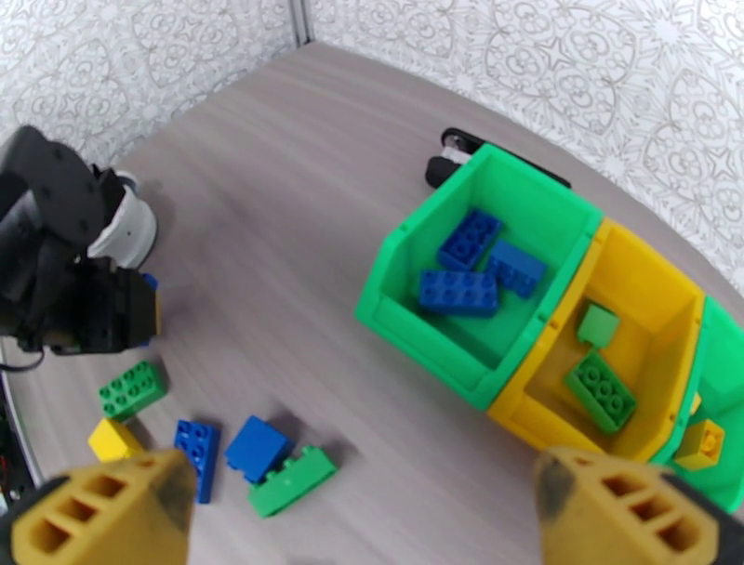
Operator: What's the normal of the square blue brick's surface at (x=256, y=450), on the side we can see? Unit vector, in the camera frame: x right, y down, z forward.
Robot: (-0.06, -0.51, -0.86)
